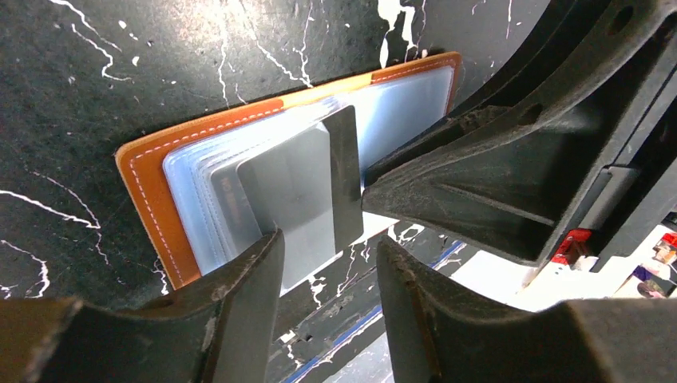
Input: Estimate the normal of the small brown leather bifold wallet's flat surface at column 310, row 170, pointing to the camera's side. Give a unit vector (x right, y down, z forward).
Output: x=0.63, y=0.44, z=-0.64
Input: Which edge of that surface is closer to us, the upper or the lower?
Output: Upper
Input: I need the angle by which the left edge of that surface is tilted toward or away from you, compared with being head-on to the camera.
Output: Toward by 39°
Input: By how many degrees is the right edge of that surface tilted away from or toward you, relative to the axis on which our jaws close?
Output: Away by 38°
